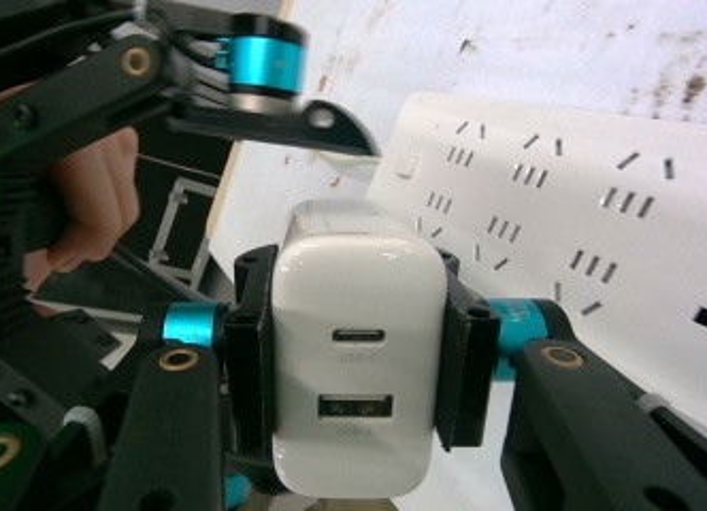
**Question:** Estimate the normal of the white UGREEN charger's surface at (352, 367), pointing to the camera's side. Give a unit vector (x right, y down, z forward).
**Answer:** x=0.12, y=0.22, z=-0.97

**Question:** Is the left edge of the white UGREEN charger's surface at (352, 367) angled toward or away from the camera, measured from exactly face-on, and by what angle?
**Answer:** 7 deg toward

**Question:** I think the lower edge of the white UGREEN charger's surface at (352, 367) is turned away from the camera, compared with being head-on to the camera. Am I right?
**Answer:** Yes

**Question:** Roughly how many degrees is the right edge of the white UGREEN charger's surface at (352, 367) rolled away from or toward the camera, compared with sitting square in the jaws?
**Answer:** 0 deg

